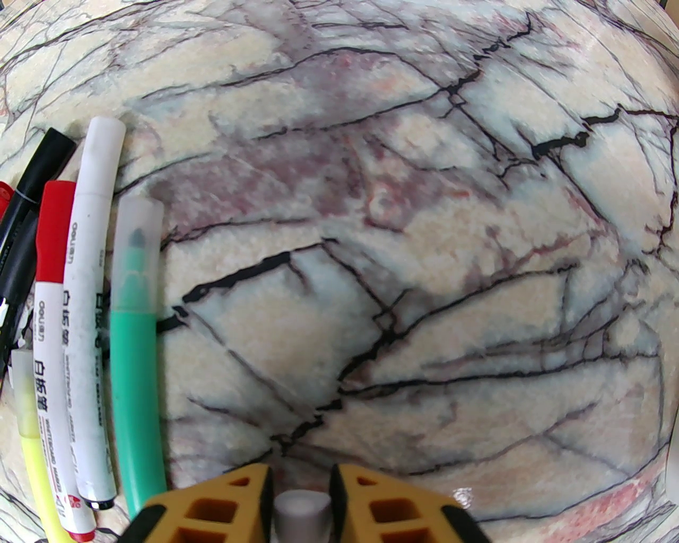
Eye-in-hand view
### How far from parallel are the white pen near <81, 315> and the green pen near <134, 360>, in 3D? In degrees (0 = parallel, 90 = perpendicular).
2°

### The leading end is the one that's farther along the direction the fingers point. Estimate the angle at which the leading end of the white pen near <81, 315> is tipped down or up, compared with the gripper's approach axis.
54° up

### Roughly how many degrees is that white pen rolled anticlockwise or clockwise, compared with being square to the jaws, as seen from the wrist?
0°

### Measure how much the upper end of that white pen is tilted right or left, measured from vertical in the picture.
1° right

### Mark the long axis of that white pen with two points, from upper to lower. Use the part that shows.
<111, 118> and <102, 509>

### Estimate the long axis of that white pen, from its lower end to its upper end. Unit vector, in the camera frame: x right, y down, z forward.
(-0.02, -0.99, 0.16)

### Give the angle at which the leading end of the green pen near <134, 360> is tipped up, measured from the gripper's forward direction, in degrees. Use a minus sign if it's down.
52

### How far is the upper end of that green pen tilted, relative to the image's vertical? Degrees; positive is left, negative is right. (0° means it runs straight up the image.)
1

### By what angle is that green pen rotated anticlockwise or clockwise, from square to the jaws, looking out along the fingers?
0°

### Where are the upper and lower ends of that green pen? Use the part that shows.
<145, 197> and <149, 518>

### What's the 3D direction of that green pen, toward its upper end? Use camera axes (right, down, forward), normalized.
(-0.02, -0.98, 0.19)

